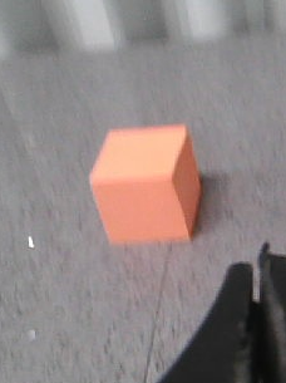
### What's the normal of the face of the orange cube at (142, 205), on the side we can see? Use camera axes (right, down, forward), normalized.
(-0.19, 0.65, -0.73)

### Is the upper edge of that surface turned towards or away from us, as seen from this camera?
Towards us

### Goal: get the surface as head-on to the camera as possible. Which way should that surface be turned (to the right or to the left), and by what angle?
Turn it to the right by 15 degrees

